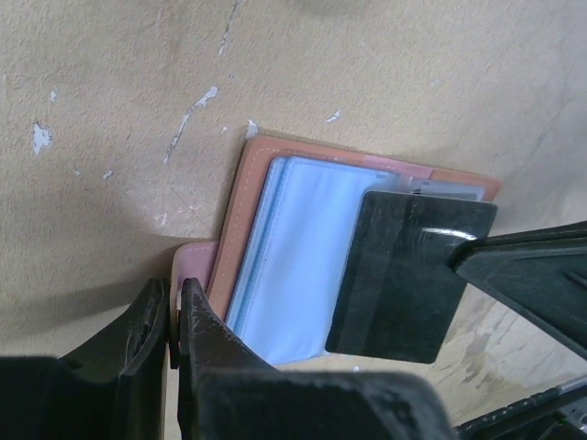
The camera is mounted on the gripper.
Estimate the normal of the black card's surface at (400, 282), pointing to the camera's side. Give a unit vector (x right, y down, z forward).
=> (0.17, 0.31, -0.94)
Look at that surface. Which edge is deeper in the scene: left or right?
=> Right
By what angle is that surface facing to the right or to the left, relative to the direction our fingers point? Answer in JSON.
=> {"direction": "left", "degrees": 4}
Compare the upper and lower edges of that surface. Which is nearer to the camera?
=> Upper
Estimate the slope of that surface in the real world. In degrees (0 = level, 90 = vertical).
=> 28°
